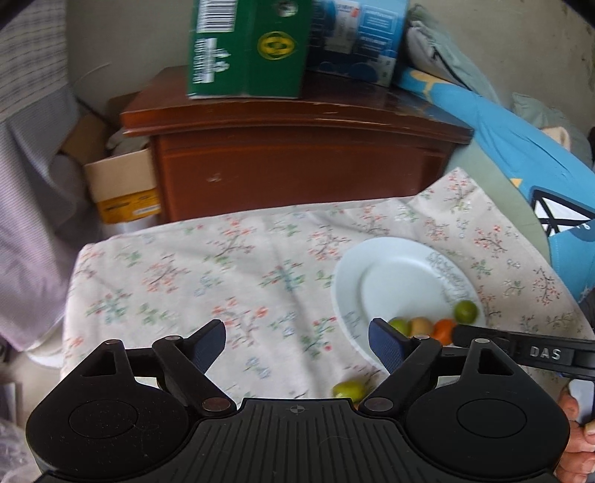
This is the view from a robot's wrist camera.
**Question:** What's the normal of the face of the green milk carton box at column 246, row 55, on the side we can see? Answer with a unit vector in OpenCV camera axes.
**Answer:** [0.22, 0.67, -0.71]

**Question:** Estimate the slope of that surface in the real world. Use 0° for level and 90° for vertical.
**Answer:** 87 degrees

